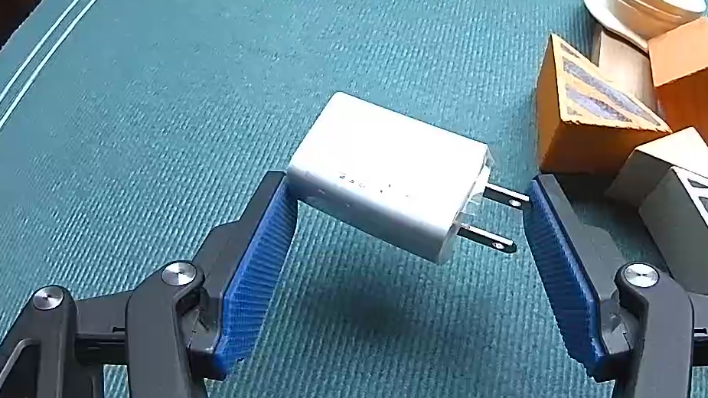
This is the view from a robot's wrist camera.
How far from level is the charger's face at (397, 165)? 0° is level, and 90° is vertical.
5°.
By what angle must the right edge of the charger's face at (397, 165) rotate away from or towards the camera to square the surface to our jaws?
Turn it away from the camera by 2°.
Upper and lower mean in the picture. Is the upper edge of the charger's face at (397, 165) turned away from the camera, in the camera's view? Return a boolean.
True
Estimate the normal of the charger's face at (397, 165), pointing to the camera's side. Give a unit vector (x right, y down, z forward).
(-0.11, -0.39, -0.92)
